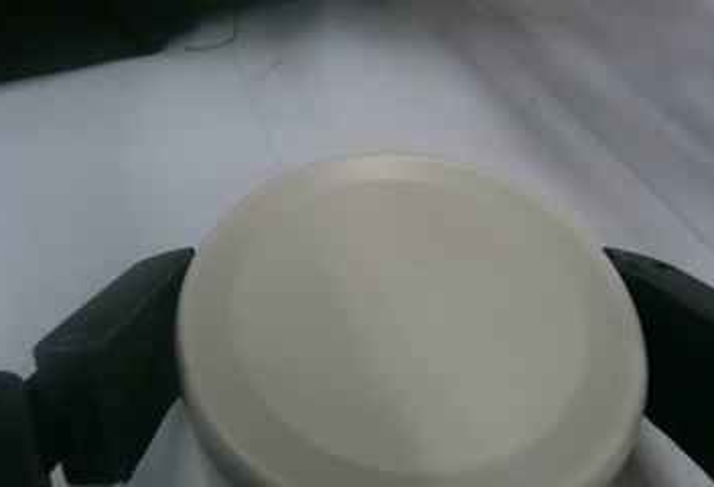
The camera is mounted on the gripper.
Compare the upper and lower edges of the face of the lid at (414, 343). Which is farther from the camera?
Upper.
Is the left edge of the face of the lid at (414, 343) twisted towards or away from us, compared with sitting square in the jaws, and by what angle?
0 degrees.
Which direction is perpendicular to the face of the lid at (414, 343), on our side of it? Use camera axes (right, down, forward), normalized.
x=0.02, y=-0.59, z=-0.80
